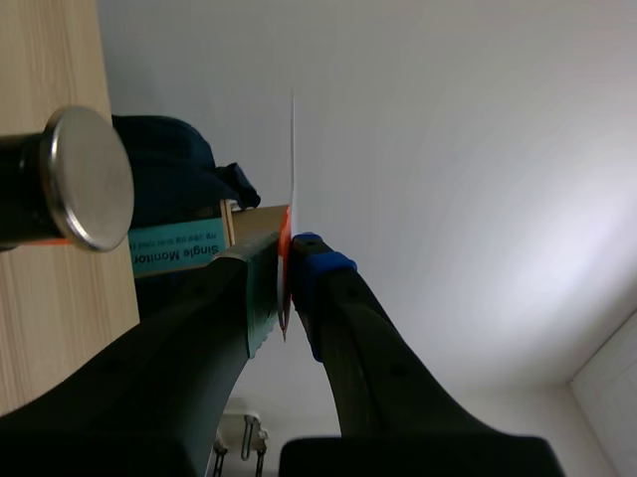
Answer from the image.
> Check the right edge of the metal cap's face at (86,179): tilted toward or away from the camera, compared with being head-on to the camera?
Away.
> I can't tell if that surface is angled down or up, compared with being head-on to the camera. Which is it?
Up.
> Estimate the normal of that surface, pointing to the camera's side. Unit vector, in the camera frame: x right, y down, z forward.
(0.99, -0.14, -0.01)
